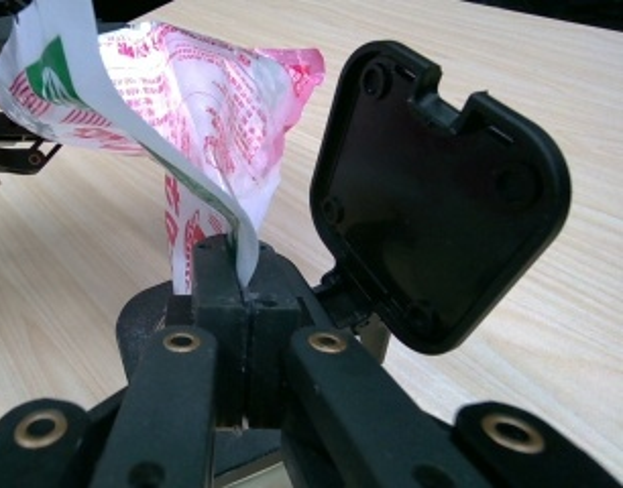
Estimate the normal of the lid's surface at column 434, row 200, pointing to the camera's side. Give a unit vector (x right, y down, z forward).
(-0.86, 0.25, -0.45)
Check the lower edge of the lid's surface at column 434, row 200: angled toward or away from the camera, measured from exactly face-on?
Away
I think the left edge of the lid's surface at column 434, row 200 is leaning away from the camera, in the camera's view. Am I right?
Yes
